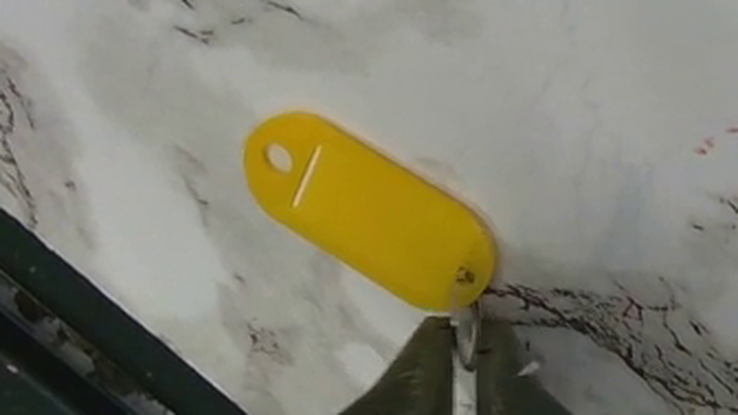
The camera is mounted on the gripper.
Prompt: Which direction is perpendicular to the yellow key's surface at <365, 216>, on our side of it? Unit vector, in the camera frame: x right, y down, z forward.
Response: (-0.40, 0.37, -0.84)

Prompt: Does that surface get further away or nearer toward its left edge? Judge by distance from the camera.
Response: further away

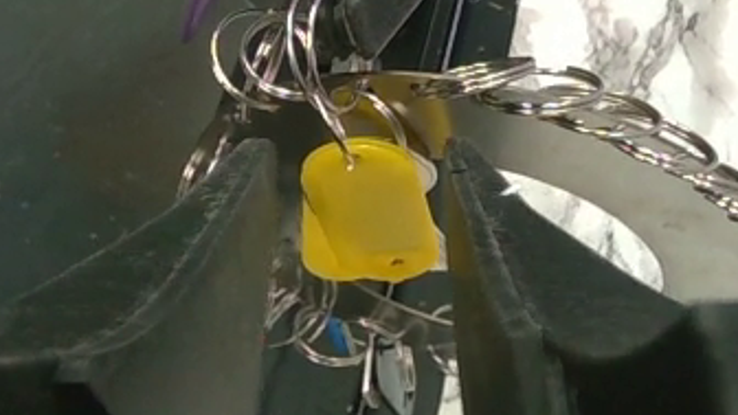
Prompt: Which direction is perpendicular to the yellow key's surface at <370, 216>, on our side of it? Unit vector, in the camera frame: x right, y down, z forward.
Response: (-0.09, 0.65, -0.76)

